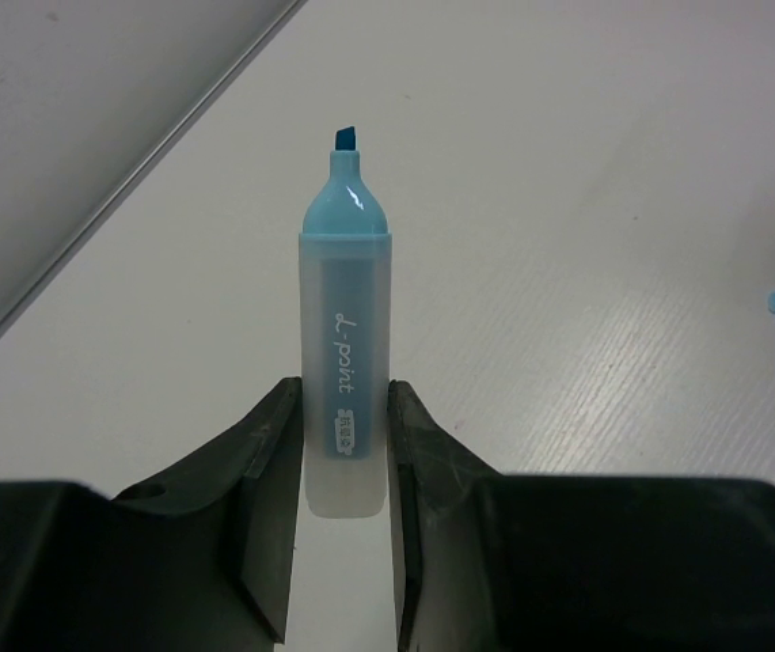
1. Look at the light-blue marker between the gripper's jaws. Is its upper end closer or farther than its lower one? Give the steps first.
Ends: upper (344, 128); lower (346, 516)
Axis, lower to upper (right, down, forward): [0.02, -0.97, -0.25]
Result: closer
